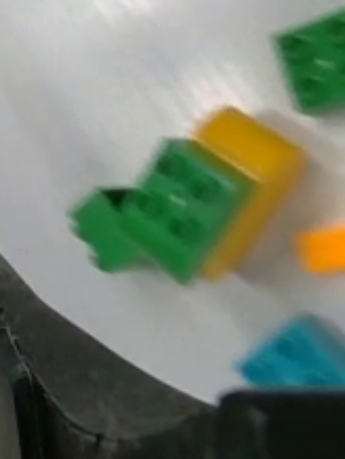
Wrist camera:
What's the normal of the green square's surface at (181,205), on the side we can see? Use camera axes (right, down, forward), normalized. (-0.36, 0.11, -0.93)
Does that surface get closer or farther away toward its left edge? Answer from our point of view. farther away
